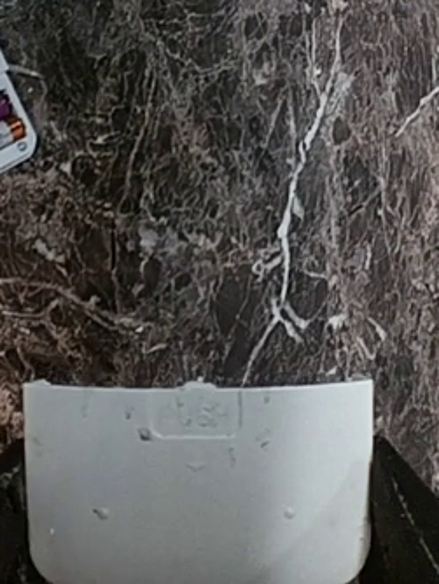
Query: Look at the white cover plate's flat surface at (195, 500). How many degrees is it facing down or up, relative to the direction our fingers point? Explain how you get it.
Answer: Normal (right, down, forward): x=0.04, y=0.02, z=-1.00
Fingers: x=-0.03, y=-0.61, z=0.79
Result: up by 37 deg
